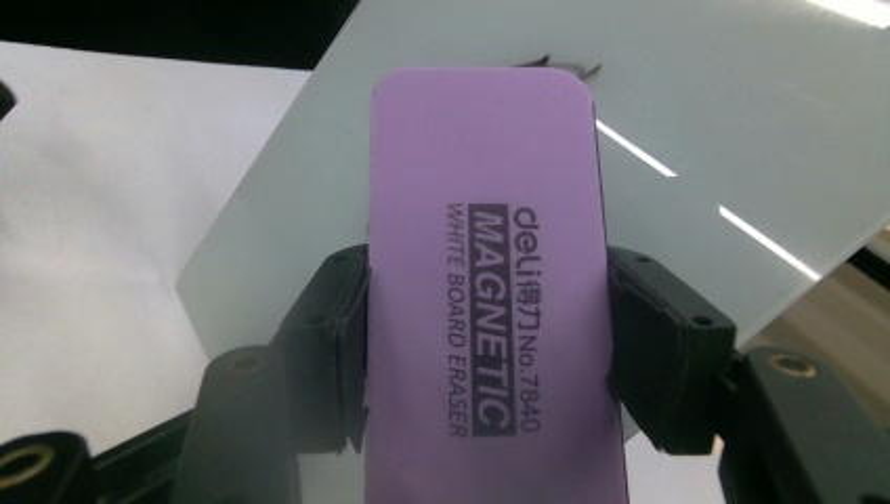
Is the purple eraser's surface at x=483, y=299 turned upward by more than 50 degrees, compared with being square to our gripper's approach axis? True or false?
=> false
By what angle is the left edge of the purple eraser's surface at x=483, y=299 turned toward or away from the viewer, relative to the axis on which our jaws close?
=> away by 1 degree
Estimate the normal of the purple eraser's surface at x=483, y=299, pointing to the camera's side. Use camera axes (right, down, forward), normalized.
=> (0.00, -0.15, -0.99)
